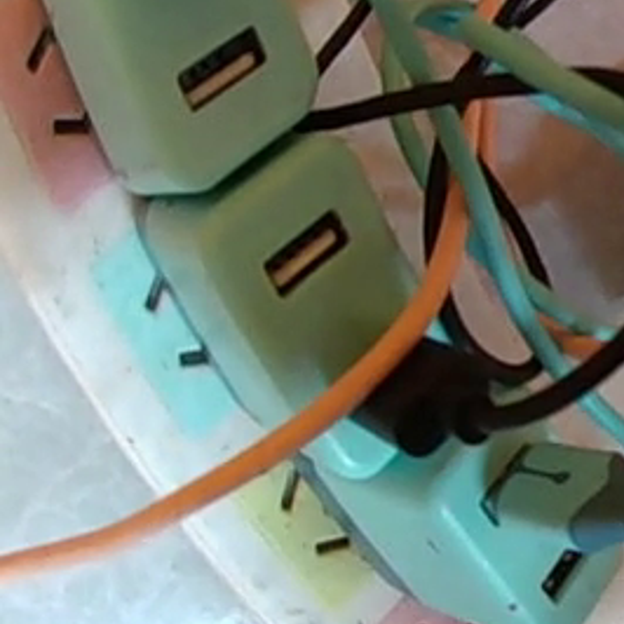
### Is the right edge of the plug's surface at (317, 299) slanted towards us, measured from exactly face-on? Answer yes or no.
no

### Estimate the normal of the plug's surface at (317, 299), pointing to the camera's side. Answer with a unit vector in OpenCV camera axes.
(0.28, 0.04, -0.96)

